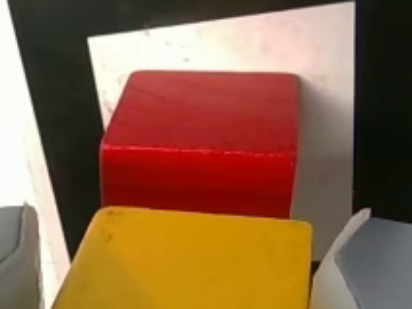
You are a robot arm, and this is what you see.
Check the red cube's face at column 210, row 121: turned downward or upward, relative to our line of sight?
Up.

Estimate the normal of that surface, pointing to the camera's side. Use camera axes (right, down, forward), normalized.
[0.02, -0.87, -0.49]

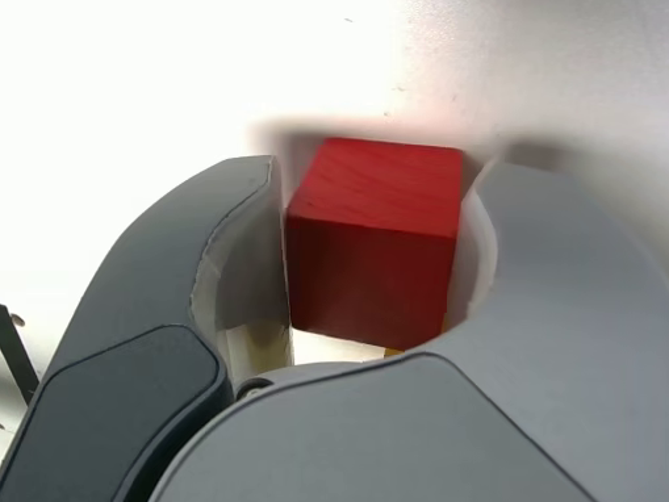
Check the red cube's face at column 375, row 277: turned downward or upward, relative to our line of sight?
Down.

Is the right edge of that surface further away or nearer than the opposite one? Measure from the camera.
Nearer.

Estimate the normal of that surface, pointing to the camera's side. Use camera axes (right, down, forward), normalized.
[-0.22, 0.49, -0.84]

